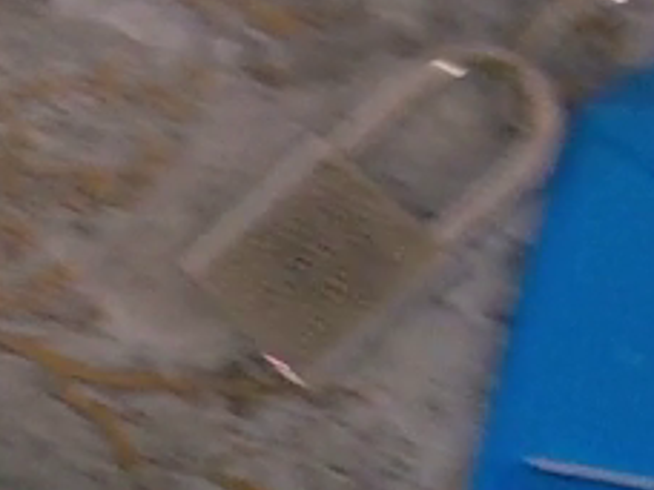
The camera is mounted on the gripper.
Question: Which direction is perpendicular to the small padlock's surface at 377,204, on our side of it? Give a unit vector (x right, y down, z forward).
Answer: (0.02, -0.01, -1.00)

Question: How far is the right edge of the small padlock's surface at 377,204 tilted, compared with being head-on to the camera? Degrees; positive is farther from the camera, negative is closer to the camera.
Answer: 3

